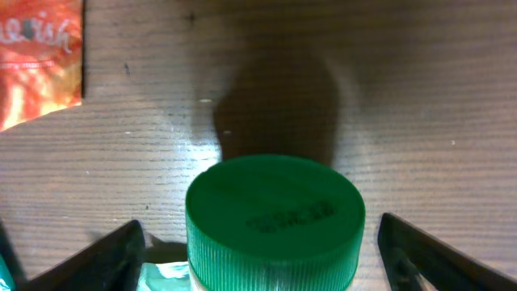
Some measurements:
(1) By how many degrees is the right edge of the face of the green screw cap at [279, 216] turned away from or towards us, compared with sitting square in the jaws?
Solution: 2° away.
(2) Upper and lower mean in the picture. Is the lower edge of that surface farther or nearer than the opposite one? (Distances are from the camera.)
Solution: Nearer.
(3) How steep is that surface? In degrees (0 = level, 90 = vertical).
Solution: 86°.
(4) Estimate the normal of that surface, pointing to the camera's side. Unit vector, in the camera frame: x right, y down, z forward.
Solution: [0.04, -0.89, -0.46]
